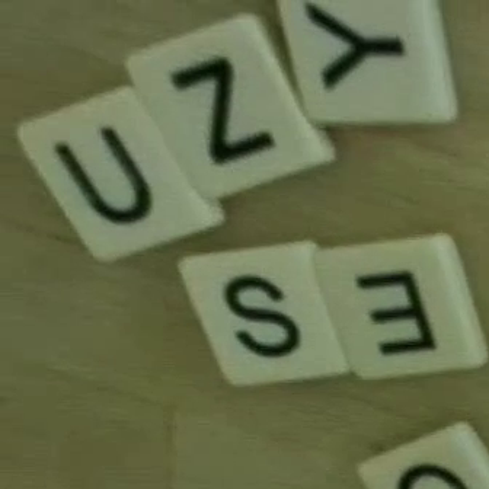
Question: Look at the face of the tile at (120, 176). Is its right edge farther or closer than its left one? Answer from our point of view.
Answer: Closer

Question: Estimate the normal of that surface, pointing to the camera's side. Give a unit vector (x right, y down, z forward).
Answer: (-0.50, 0.21, -0.84)

